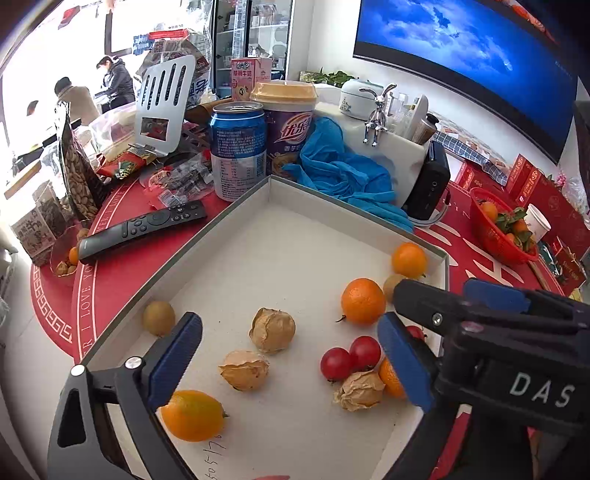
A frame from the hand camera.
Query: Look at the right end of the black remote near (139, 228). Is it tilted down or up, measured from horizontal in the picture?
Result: Up
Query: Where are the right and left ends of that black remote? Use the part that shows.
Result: (205, 206) and (76, 254)
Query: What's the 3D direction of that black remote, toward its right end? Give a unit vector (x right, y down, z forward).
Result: (0.83, -0.30, 0.47)
